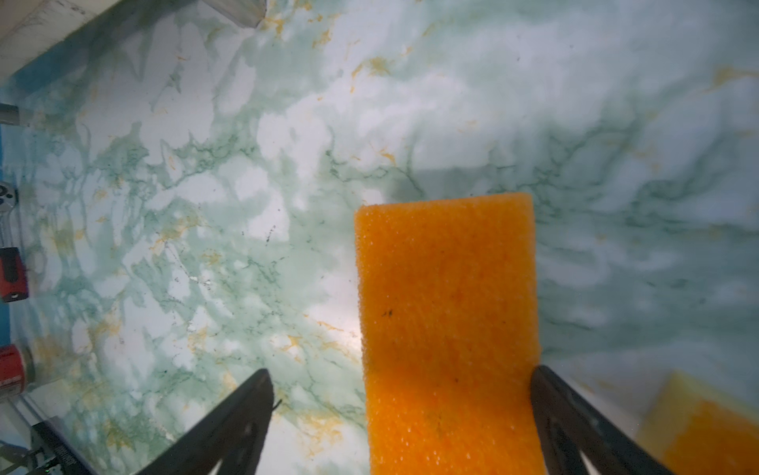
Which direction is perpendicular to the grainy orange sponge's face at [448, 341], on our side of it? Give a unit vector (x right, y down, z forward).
(-0.24, 0.05, -0.97)

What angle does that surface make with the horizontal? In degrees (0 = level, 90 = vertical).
15°.

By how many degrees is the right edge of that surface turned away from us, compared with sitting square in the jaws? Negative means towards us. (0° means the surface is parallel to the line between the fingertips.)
-10

